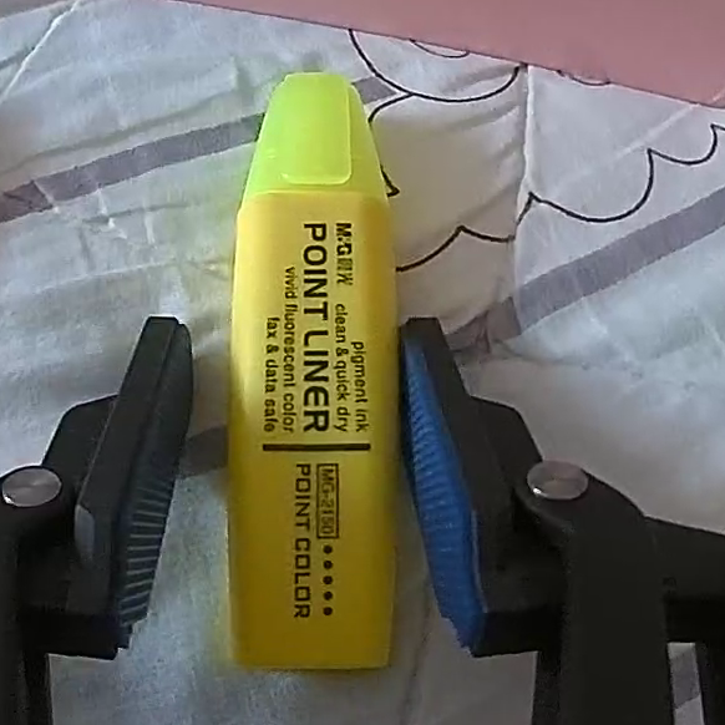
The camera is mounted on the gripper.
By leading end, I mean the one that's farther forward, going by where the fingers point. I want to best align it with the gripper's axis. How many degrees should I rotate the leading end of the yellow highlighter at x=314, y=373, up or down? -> Turn it down by 40 deg.
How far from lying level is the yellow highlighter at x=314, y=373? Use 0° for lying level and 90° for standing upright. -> 6 deg.
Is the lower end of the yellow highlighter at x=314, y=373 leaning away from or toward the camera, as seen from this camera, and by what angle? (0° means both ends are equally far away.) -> Toward by 22 deg.
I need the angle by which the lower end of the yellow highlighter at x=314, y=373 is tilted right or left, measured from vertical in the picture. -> 0 deg.
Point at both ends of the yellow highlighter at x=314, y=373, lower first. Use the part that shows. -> x=311, y=669 and x=315, y=74
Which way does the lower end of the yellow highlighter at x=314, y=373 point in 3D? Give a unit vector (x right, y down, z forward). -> (0.03, 0.94, -0.33)
